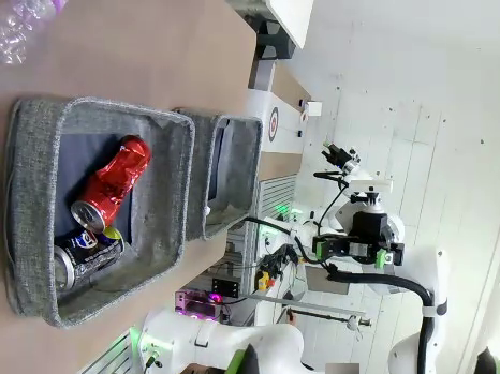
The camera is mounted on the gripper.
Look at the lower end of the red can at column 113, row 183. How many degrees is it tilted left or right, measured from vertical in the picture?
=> 38 deg left
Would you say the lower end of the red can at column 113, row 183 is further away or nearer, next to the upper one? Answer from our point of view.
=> nearer
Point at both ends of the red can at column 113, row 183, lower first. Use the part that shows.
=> column 82, row 225 and column 145, row 143
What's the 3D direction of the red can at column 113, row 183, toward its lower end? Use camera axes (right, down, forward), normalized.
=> [-0.35, 0.66, -0.66]
